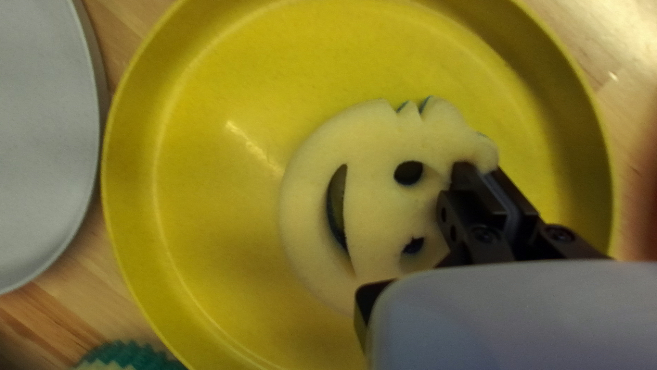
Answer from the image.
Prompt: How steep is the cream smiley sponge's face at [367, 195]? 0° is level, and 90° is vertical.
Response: 5°

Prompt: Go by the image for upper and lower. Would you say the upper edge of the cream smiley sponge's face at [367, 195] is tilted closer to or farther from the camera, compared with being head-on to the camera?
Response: closer

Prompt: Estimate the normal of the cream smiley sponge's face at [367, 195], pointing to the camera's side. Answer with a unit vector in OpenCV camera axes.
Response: (-0.20, 0.20, -0.96)

